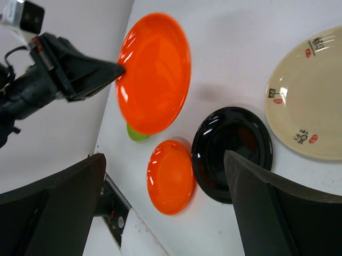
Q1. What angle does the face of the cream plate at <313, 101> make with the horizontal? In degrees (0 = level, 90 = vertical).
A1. 2 degrees.

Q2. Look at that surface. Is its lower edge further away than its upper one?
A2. No.

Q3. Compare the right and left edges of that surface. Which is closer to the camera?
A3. The right edge.

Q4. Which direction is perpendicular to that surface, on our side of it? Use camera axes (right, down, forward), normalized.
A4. [-0.76, -0.15, -0.63]

